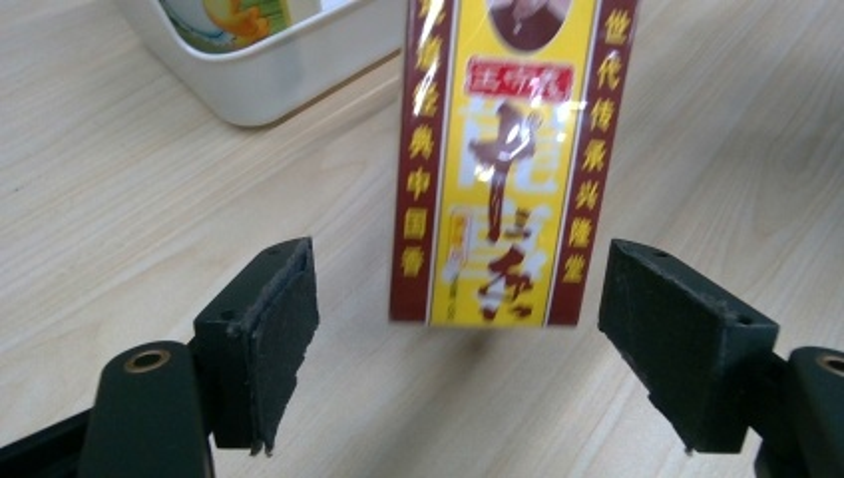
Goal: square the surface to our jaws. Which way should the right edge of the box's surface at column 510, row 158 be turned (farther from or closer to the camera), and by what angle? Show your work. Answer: Normal (right, down, forward): x=0.04, y=0.21, z=-0.98
Line between the fingertips: x=1.00, y=0.00, z=0.00
Result: Turn it closer to the camera by 2°
